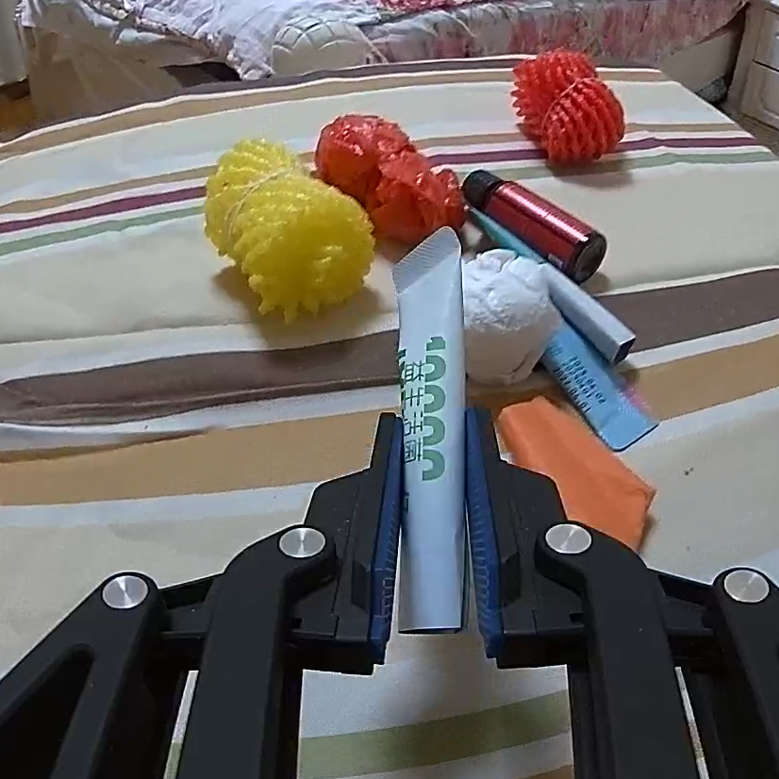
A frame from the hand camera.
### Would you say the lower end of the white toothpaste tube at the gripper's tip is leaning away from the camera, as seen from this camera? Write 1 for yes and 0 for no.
0

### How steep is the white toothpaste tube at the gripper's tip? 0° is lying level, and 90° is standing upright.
10°.

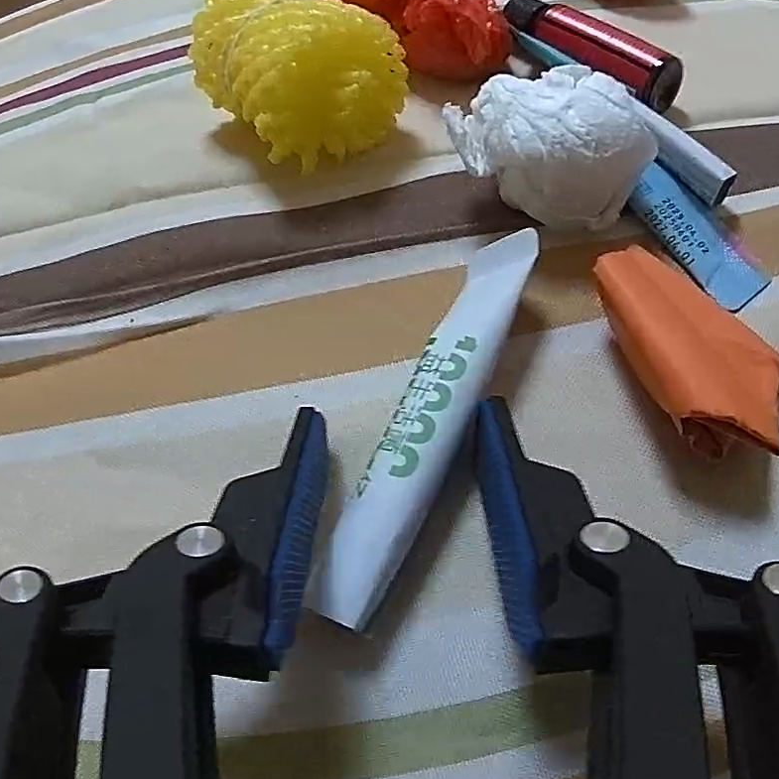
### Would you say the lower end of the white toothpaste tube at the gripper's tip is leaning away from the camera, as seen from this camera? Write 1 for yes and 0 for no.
0

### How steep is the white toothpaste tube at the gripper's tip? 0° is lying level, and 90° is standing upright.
2°.

